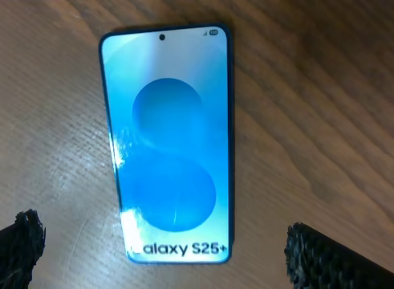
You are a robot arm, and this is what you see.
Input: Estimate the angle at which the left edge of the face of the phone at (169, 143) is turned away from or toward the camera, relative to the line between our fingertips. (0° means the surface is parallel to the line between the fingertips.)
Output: Away by 4 degrees.
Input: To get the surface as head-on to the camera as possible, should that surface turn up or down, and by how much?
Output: Turn it up by 16 degrees.
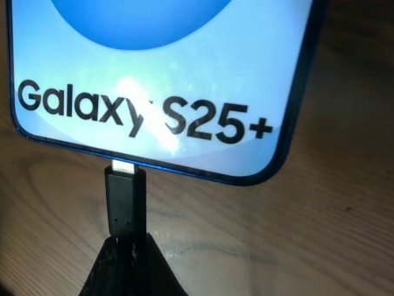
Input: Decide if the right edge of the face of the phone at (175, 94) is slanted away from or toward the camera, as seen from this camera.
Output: Toward.
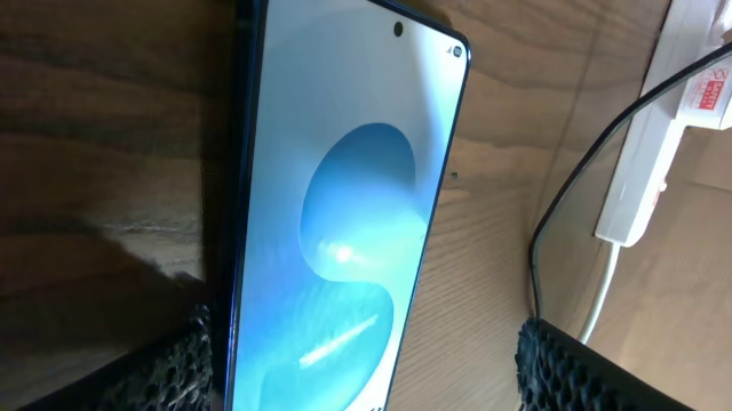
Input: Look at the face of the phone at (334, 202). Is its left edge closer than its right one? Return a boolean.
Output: True
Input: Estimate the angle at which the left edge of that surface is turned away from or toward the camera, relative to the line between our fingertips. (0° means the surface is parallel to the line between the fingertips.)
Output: Toward by 42 degrees.
